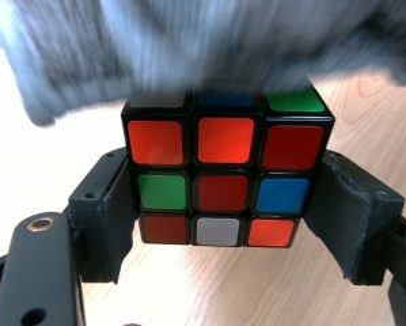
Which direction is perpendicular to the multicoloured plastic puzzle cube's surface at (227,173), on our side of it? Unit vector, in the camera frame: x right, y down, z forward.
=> (-0.04, 0.52, -0.85)
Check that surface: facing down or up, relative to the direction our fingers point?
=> Down.
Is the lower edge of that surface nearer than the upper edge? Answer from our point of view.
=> No.
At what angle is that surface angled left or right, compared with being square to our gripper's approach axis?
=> 5° left.
